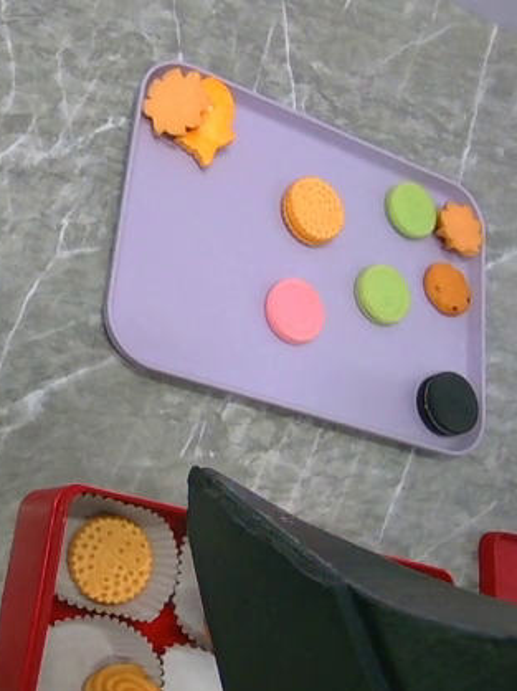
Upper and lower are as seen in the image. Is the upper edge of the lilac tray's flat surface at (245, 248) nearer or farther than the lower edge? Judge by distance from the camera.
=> farther
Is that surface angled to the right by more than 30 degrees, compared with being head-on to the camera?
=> yes
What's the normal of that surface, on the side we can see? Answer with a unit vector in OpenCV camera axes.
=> x=0.60, y=-0.25, z=-0.76
